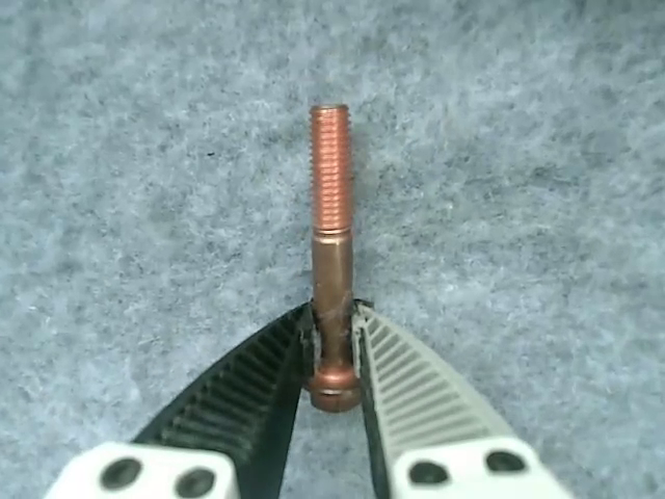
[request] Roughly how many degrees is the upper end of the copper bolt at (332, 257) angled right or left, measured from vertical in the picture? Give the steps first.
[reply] Ends: upper (329, 105); lower (335, 411)
Result: 1 deg left
